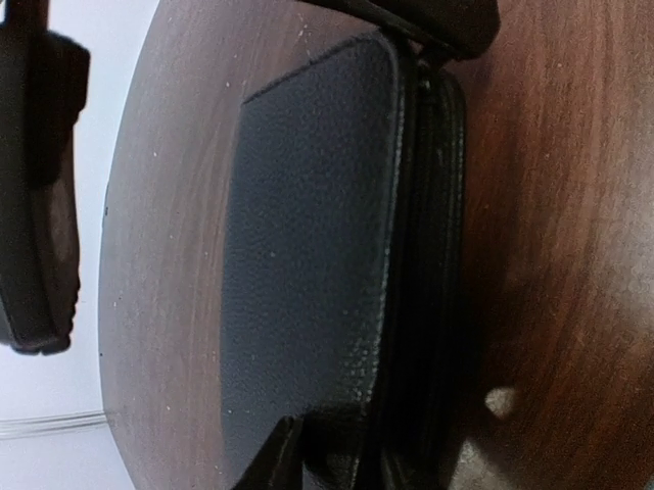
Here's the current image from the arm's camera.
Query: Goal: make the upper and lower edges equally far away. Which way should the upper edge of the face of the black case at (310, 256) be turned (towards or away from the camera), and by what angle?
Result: Turn it towards the camera by 2°
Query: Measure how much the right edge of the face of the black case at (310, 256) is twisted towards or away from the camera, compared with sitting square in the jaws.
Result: Towards the camera by 48°
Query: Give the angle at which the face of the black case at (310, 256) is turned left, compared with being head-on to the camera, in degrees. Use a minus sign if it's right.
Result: 53
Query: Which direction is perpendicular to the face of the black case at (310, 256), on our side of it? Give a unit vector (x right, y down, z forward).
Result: x=-0.76, y=-0.04, z=-0.65
